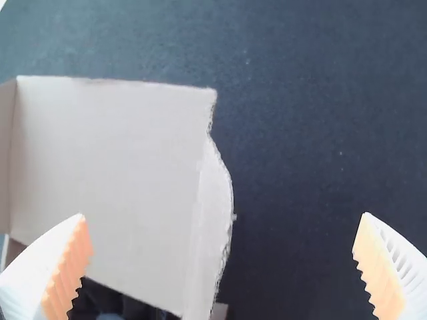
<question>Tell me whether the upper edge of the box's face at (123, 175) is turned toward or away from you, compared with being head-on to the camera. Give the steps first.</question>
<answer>Normal (right, down, forward): [-0.33, 0.14, -0.93]
Result: Toward me.</answer>
